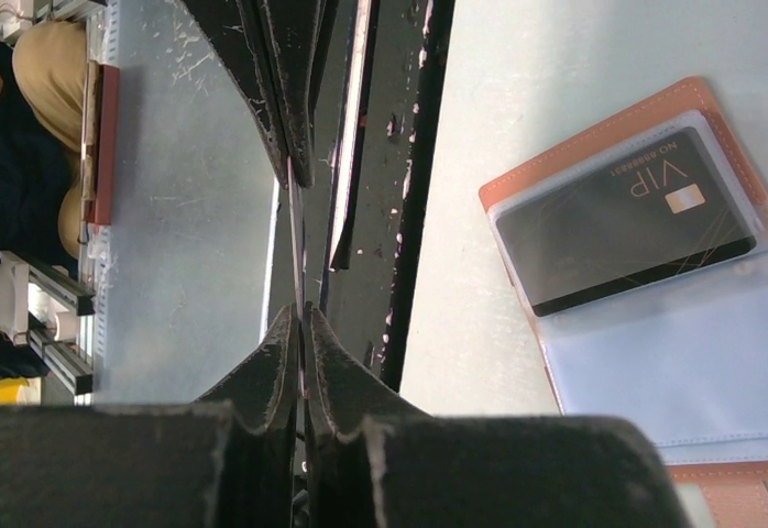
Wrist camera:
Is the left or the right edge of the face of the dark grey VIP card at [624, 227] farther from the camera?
The left edge
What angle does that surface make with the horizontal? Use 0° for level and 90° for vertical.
1 deg
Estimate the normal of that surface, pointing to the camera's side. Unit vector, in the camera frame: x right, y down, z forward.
(-0.59, 0.05, -0.81)
